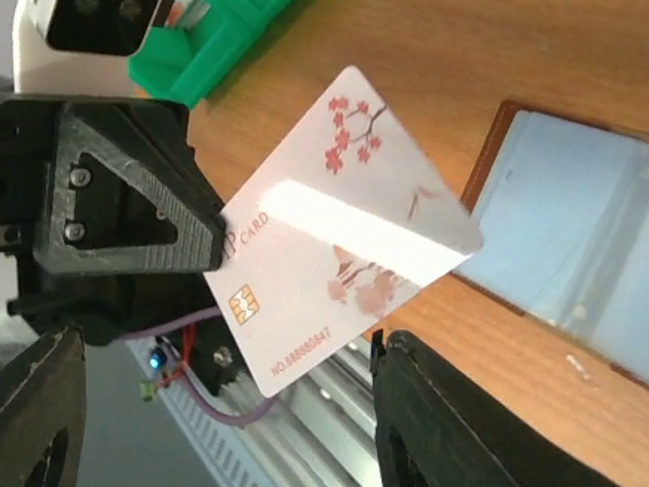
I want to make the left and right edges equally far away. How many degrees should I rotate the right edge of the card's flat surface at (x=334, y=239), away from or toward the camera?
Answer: turn it 40° away from the camera
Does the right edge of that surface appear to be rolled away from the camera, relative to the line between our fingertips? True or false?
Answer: false
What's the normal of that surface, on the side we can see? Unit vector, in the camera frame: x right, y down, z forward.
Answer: x=-0.65, y=0.12, z=-0.75
